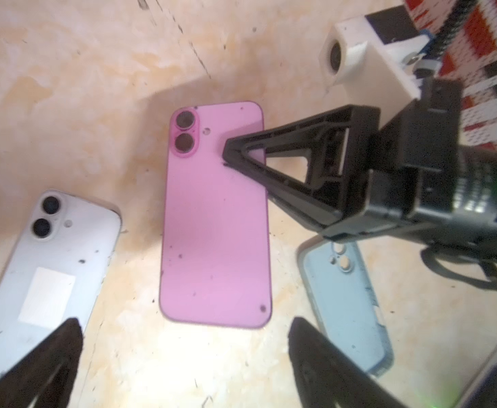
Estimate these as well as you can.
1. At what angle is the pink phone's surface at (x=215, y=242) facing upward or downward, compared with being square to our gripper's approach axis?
41° up.
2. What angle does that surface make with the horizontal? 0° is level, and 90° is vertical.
24°.
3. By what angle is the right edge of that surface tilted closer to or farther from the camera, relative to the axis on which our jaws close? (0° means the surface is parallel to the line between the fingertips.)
10° closer.
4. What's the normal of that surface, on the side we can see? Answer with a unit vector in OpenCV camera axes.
[0.10, -0.24, -0.97]
